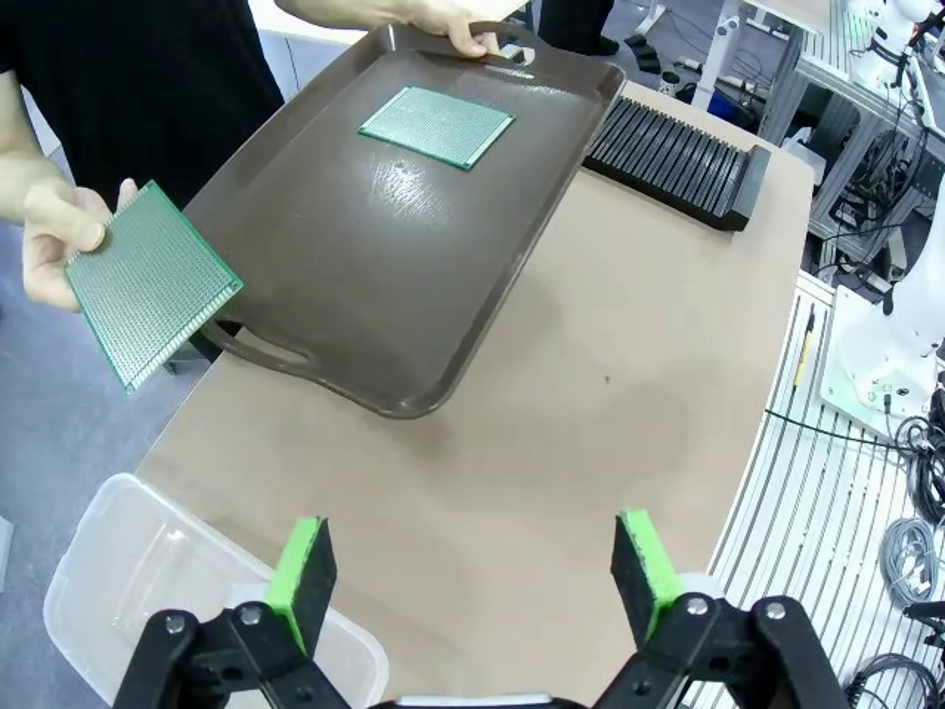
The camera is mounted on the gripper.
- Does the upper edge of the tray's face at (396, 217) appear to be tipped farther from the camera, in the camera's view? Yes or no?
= yes
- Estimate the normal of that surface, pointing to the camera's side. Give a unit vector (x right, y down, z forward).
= [-0.05, -0.44, -0.89]
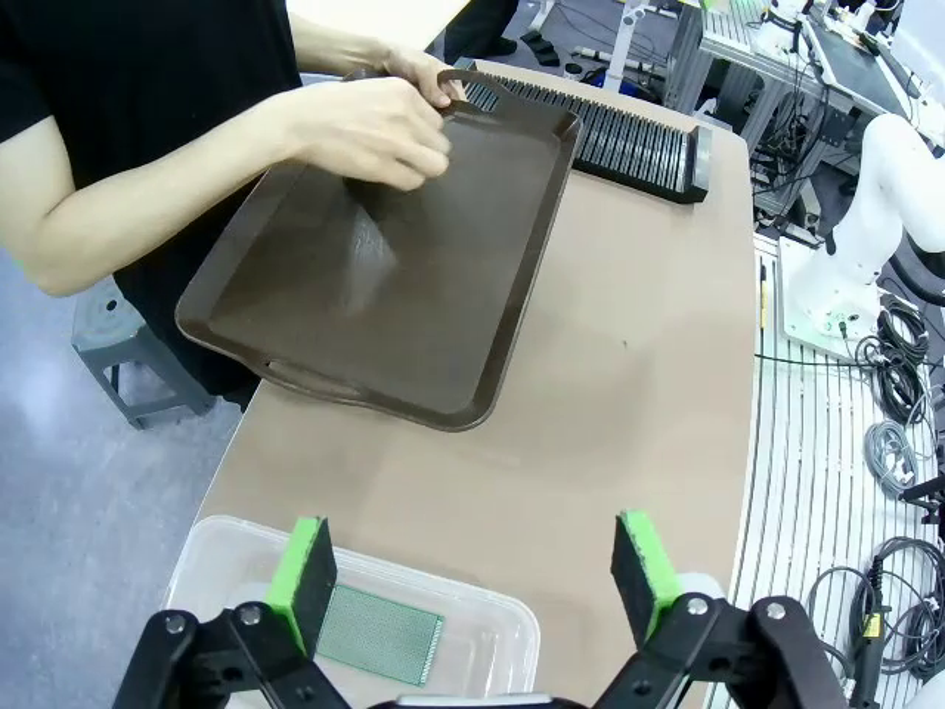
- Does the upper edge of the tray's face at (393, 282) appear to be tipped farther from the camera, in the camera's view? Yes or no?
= yes
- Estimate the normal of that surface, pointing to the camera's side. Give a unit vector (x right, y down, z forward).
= [0.06, -0.47, -0.88]
